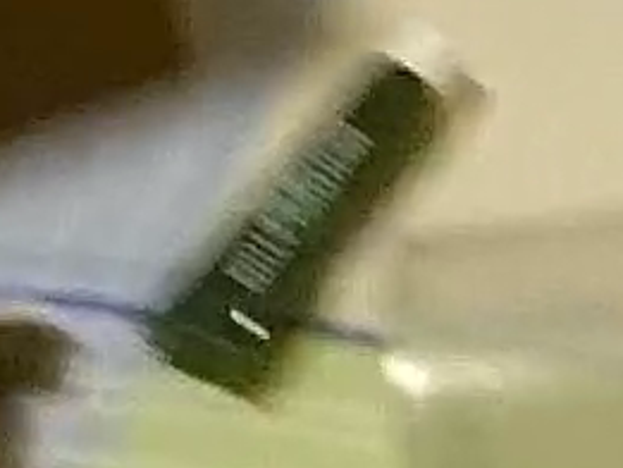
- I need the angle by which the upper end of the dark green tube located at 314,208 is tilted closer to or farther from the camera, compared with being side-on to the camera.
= 28 degrees farther from the camera
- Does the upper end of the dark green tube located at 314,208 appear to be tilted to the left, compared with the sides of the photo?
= nope
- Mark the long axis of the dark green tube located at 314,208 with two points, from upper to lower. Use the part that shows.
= 444,41 and 187,377
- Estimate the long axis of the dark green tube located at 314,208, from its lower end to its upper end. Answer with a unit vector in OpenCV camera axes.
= x=0.53, y=-0.71, z=0.46
